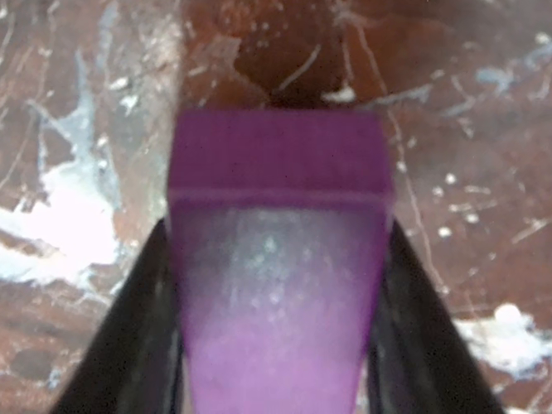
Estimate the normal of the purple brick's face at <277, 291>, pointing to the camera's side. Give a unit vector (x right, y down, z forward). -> [-0.03, 0.81, -0.58]
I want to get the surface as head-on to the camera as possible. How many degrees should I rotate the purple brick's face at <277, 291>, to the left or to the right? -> turn it right by 3°
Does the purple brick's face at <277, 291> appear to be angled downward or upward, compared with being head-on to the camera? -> down
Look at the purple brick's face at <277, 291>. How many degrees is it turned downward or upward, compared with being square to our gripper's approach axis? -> down by 2°
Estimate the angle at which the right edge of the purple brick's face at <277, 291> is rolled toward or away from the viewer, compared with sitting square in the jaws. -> toward by 1°
